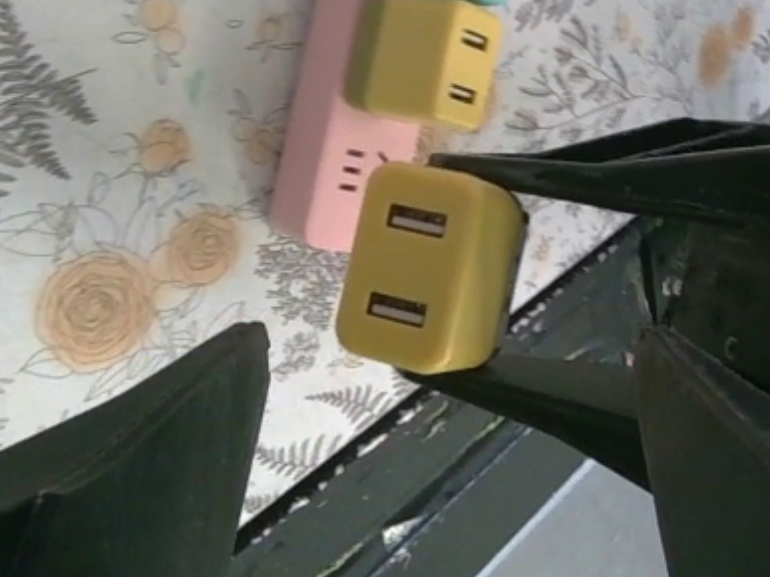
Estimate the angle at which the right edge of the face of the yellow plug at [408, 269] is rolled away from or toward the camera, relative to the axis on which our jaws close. 11 deg toward
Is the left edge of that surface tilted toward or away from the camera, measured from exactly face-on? away
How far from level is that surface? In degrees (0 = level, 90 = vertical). 60 deg
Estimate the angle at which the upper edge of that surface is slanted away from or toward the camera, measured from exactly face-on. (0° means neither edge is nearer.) 1 deg toward
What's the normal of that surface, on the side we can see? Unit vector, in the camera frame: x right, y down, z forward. [-0.29, 0.03, -0.96]
